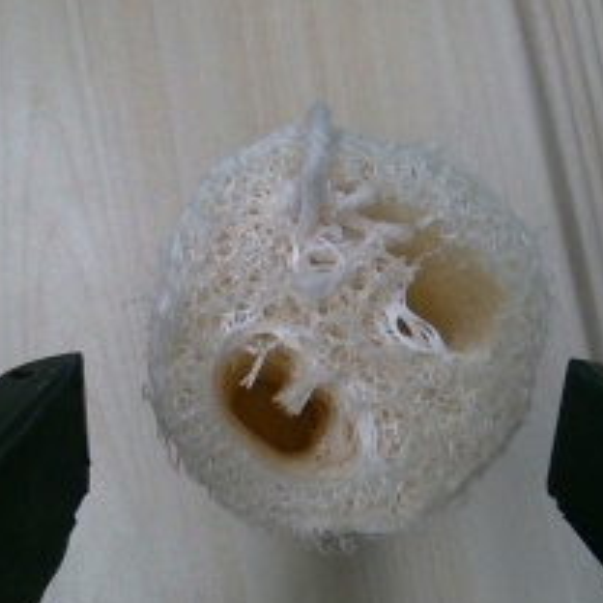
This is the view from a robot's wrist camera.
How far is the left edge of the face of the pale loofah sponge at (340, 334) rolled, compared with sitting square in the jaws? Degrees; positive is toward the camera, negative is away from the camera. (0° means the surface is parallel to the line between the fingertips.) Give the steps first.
Normal (right, down, forward): x=0.07, y=-0.01, z=-1.00
Line between the fingertips: x=1.00, y=0.01, z=0.08
Result: 0
